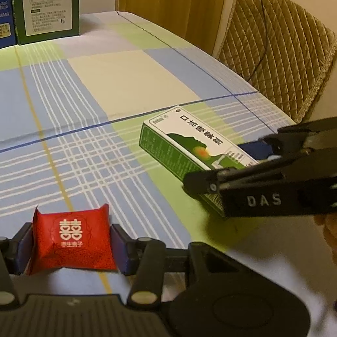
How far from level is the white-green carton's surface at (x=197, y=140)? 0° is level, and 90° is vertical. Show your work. Normal (right, down, forward): [0.21, -0.65, -0.73]
Up: [0.28, -0.64, -0.71]
Result: 4 degrees
